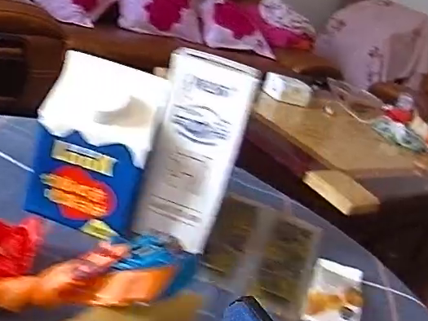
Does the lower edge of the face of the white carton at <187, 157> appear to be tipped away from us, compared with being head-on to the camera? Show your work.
Normal (right, down, forward): [-0.11, 0.31, -0.94]
Result: Yep
